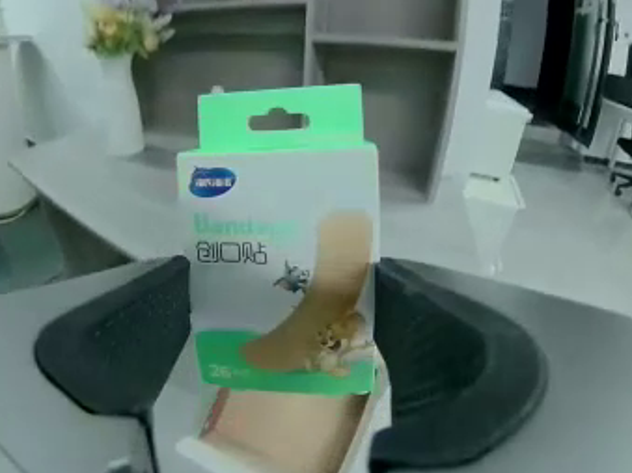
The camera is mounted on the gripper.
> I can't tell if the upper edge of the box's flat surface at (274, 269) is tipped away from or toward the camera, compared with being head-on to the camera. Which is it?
toward the camera
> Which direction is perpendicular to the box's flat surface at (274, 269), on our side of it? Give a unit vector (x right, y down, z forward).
(0.00, 0.33, -0.94)
